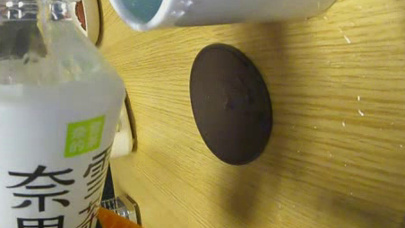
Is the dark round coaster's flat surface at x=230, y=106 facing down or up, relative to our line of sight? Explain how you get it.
Normal (right, down, forward): x=-0.75, y=0.25, z=-0.61
Result: down
